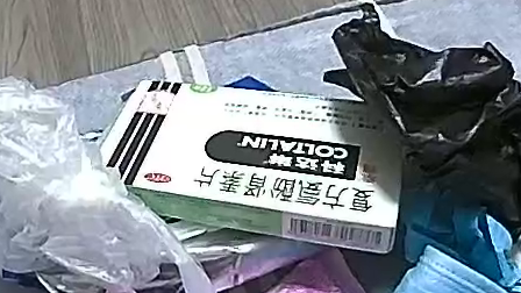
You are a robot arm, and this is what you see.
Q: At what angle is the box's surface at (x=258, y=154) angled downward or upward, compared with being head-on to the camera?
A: 45 degrees up
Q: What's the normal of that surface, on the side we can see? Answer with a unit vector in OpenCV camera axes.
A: (-0.03, -0.71, -0.70)
